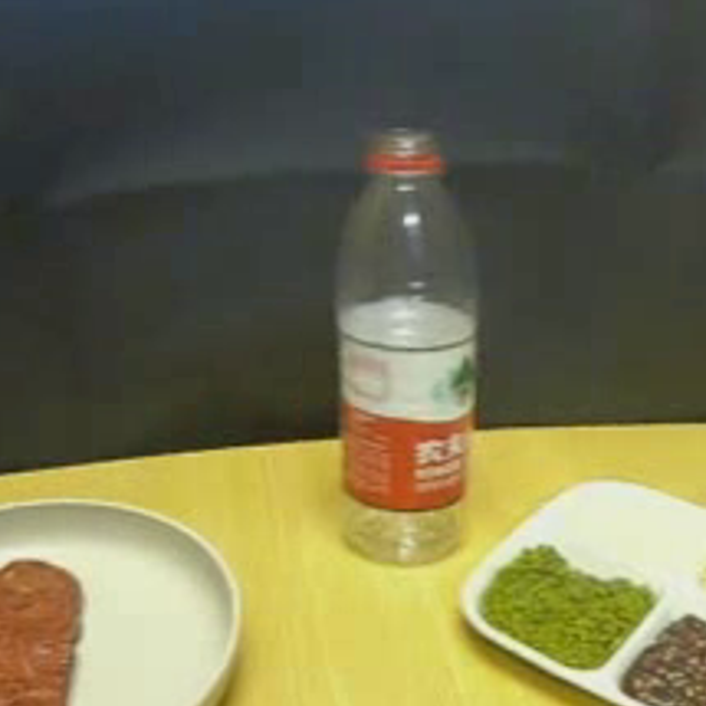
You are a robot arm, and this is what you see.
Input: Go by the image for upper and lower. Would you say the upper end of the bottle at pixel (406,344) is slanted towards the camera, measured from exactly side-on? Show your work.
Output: Ends: upper (398,129); lower (404,562)
Axis, lower to upper (right, down, forward): (-0.01, -0.97, -0.22)
Result: yes
